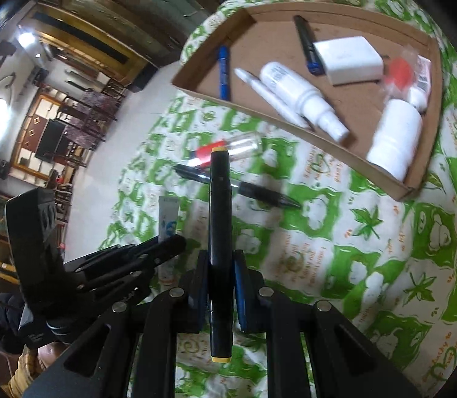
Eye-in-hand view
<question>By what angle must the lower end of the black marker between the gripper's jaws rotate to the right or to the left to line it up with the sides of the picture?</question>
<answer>turn it left by 1 degree</answer>
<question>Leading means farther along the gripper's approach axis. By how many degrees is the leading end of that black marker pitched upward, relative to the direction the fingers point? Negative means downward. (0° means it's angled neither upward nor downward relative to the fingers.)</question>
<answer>56</answer>
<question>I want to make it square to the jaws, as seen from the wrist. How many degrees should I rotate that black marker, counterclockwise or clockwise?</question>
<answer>turn it CW by 1 degree</answer>
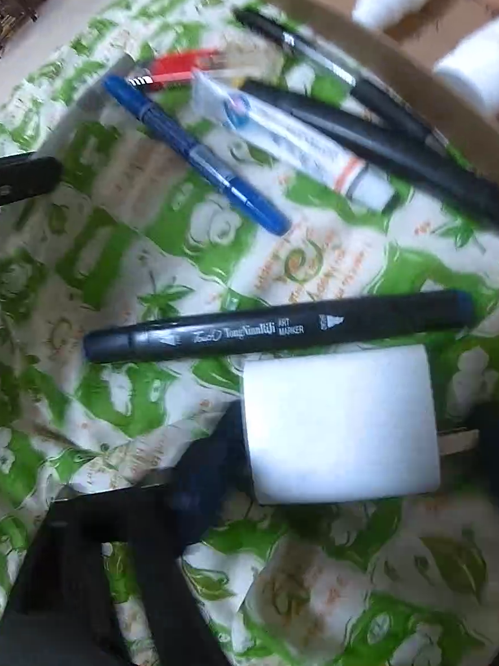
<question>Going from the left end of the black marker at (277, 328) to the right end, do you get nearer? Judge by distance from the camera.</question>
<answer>yes</answer>
